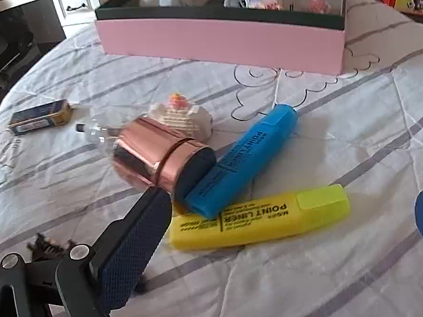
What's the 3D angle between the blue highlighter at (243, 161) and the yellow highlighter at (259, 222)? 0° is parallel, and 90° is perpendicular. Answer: 46°.
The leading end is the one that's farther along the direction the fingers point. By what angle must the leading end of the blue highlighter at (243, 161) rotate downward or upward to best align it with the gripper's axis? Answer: Turn it 21° down.
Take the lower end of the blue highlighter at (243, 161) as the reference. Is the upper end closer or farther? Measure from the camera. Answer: Farther.
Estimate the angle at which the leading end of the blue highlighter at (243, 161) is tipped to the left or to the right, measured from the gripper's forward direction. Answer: 31° right.
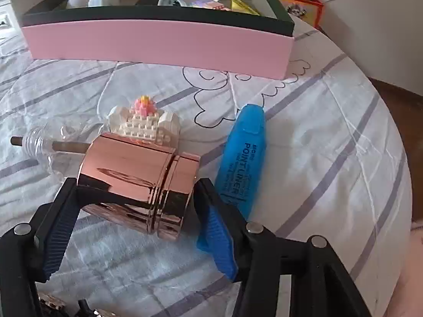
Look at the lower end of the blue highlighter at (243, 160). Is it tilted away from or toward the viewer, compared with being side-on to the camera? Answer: Toward.
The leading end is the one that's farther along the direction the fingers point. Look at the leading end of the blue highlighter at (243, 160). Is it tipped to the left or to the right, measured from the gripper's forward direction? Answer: Right.
